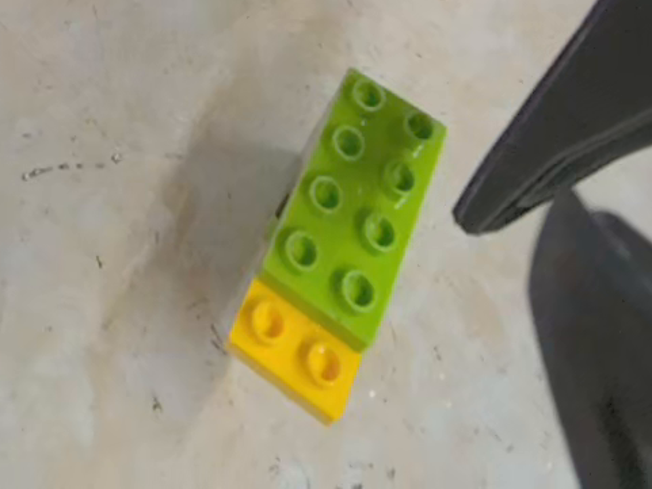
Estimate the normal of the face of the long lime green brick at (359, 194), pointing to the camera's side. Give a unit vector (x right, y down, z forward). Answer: (0.17, -0.32, -0.93)
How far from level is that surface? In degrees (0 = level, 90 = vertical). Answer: 7°.
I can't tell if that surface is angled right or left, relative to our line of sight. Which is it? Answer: Right.
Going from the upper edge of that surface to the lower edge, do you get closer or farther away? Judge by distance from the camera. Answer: Closer.
